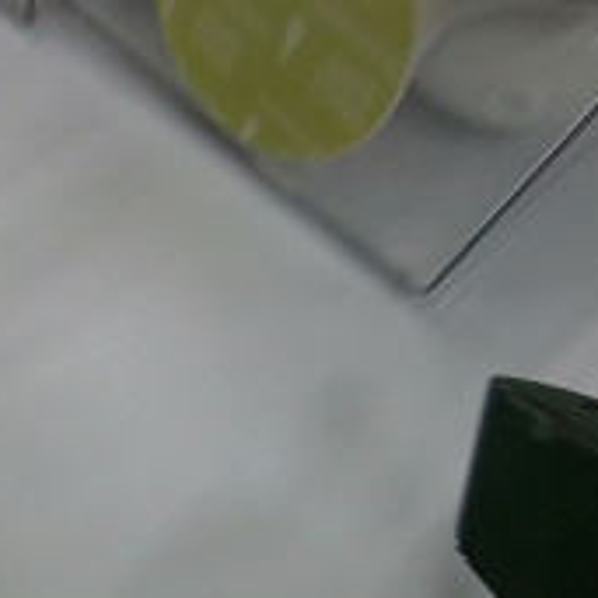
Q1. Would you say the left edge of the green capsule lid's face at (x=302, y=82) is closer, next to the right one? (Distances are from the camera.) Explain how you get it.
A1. Normal (right, down, forward): [-0.61, 0.51, -0.60]
Result: No

